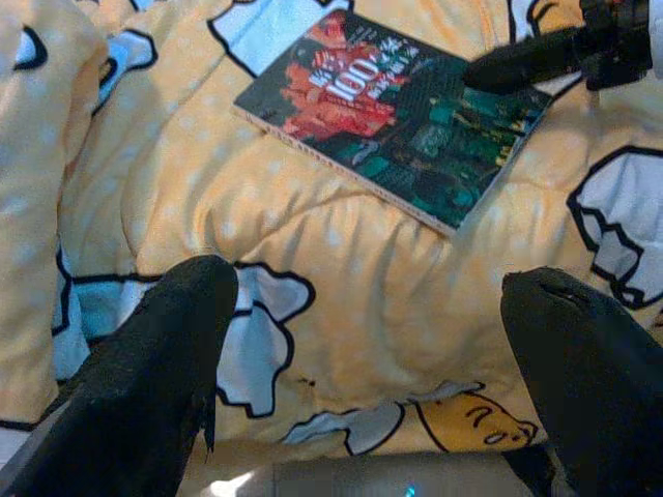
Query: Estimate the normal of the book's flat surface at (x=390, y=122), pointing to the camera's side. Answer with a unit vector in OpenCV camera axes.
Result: [-0.06, -0.43, -0.90]
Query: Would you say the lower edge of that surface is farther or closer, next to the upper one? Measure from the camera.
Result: Closer
